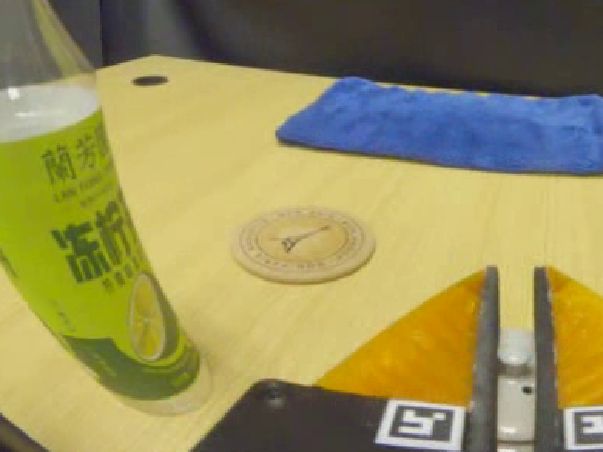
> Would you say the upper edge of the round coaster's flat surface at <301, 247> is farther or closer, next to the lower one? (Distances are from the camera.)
Farther
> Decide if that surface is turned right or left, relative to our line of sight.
Left
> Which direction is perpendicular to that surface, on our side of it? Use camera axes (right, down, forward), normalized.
[-0.10, -0.83, -0.56]
